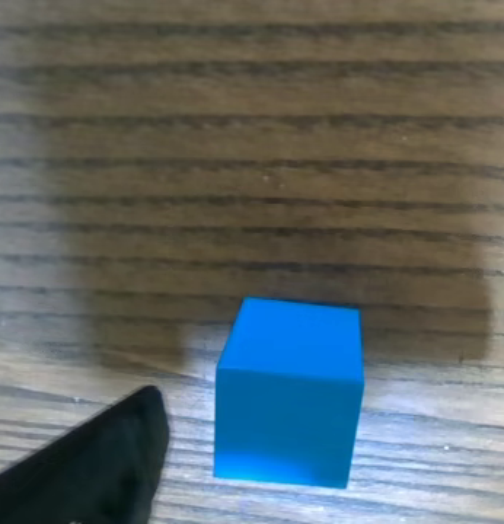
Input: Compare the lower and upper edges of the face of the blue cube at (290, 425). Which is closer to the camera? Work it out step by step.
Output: Normal (right, down, forward): (-0.16, 0.30, -0.94)
Result: upper
